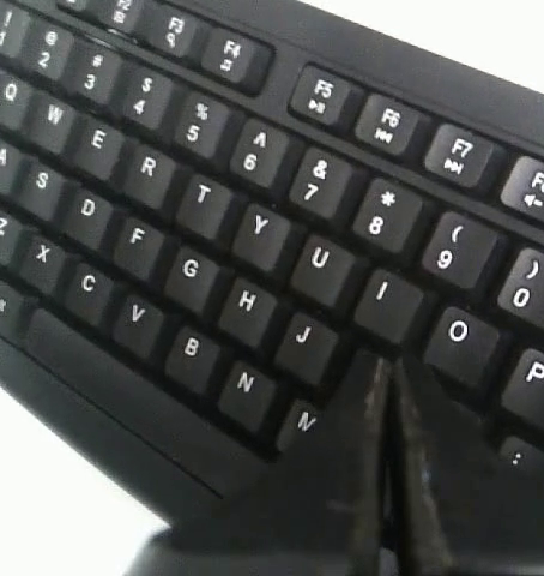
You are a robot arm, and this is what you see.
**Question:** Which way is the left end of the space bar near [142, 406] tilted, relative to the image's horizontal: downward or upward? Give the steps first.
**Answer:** Ends: left [24, 322]; right [251, 485]
Result: upward

